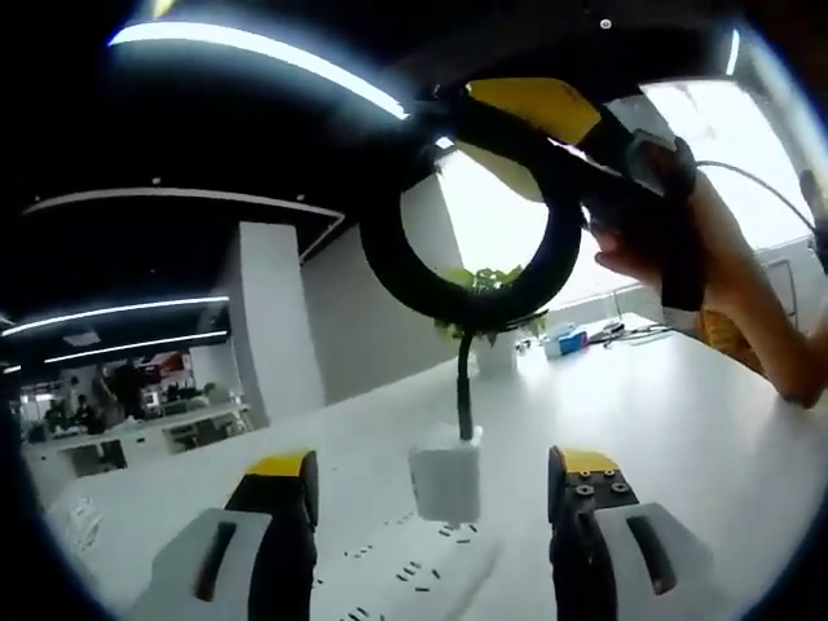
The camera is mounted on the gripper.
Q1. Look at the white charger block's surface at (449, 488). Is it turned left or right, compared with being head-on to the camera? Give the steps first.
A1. Normal (right, down, forward): x=-0.31, y=-0.09, z=-0.95
Result: Left

